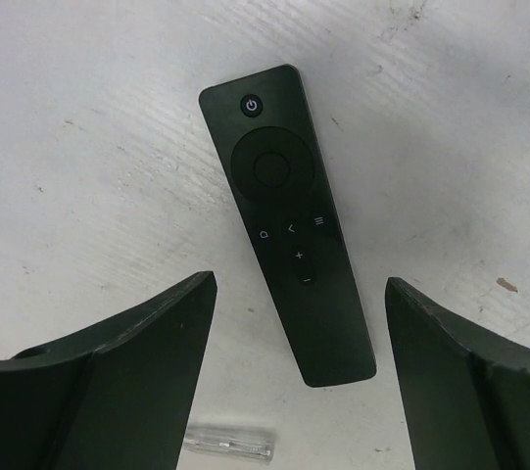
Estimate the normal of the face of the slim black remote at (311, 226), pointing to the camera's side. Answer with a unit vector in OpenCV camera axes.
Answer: x=-0.13, y=0.42, z=-0.90
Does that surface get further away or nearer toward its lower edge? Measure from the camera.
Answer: Further away
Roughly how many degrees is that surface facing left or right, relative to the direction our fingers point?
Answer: Left by 1 deg
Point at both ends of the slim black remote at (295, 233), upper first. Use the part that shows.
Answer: (245, 77) and (345, 386)
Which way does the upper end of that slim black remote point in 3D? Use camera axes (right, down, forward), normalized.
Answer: x=-0.32, y=-0.88, z=-0.36
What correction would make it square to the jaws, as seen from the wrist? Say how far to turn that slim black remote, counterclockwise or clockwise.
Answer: Turn it clockwise by 17 deg
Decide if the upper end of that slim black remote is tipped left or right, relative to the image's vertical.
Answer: Left
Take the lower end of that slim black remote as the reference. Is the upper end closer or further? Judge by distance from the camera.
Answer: Closer
